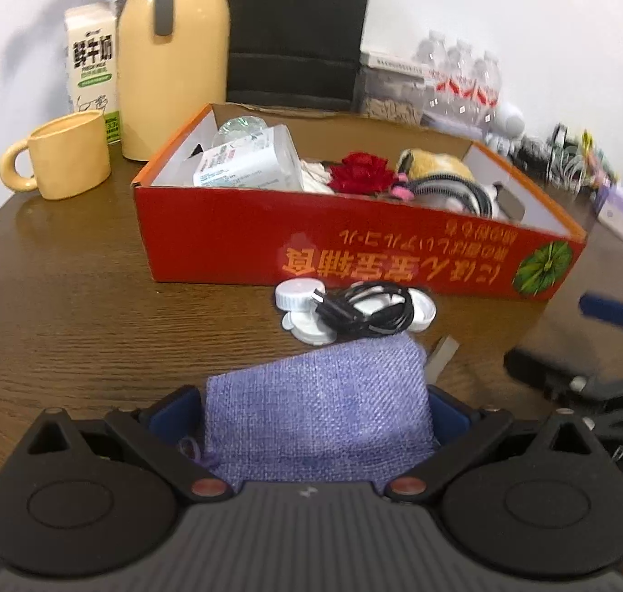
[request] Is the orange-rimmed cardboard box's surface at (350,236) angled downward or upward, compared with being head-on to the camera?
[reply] Down
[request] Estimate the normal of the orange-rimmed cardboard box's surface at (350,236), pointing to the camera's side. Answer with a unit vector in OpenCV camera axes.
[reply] [0.07, 0.73, -0.68]
